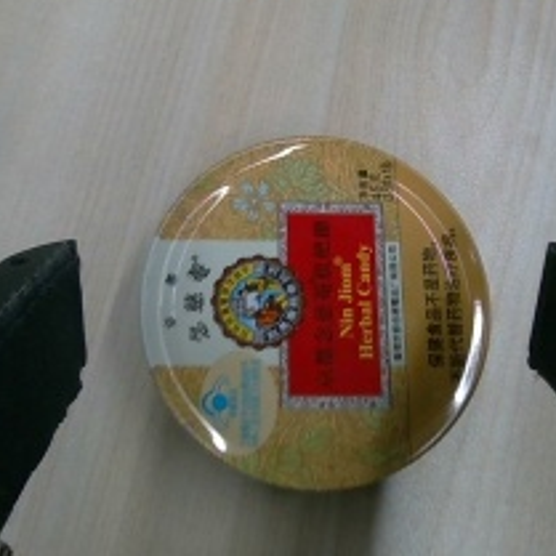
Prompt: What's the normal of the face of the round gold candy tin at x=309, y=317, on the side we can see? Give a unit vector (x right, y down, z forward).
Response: (0.07, -0.14, -0.99)

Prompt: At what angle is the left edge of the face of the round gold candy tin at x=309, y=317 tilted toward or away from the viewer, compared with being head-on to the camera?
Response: Toward by 7°

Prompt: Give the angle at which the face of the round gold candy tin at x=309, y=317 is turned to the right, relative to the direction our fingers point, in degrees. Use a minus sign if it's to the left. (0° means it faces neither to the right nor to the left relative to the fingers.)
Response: 3

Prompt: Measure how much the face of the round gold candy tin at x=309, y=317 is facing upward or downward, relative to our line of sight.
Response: Up by 5°

